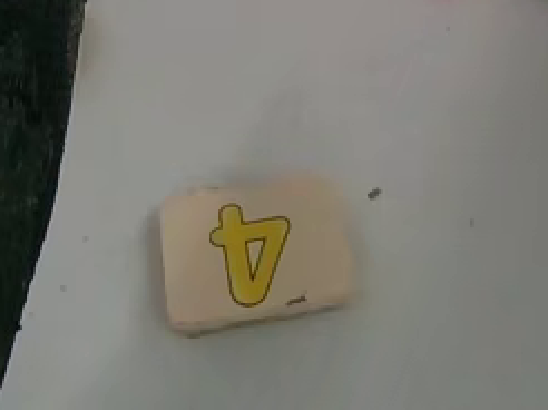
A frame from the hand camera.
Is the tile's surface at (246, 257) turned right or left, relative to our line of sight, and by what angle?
2° left.
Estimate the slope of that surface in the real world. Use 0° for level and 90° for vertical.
2°.
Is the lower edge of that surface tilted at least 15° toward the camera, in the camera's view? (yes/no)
Yes.
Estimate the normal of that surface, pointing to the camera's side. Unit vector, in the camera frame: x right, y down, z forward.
x=-0.01, y=-0.55, z=-0.84
